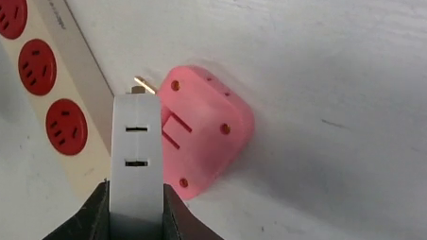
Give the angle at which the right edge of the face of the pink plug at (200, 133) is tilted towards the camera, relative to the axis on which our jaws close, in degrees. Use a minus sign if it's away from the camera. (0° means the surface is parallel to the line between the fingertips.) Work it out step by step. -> Normal (right, down, forward): [-0.44, 0.10, -0.89]
Line between the fingertips: [0.98, 0.01, 0.19]
Result: 37
